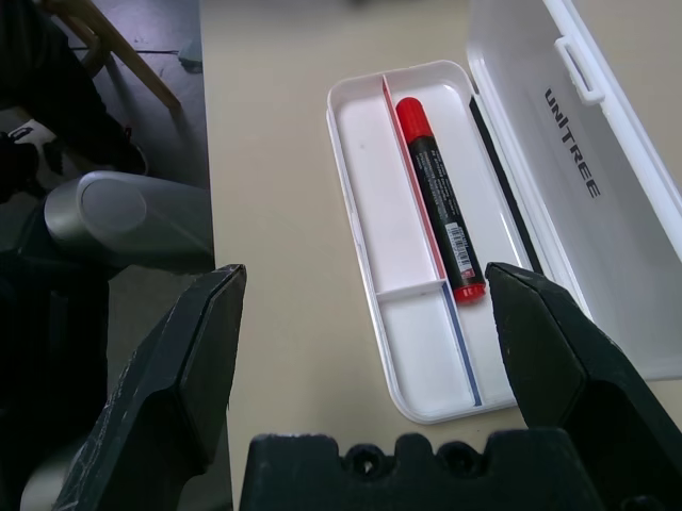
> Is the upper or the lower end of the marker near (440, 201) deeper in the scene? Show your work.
Ends: lower (474, 301); upper (404, 98)
Axis, upper to lower (right, down, forward): x=0.20, y=0.90, z=-0.38
Result: upper
